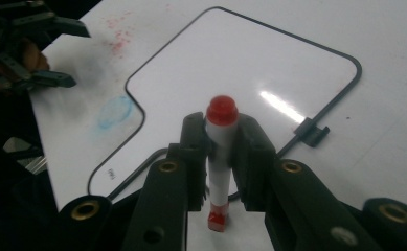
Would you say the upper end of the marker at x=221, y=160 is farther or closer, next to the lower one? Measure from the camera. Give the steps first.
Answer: Ends: upper x=222, y=95; lower x=219, y=231
Axis, lower to upper (right, down, forward): x=-0.03, y=-0.79, z=-0.61
Result: closer
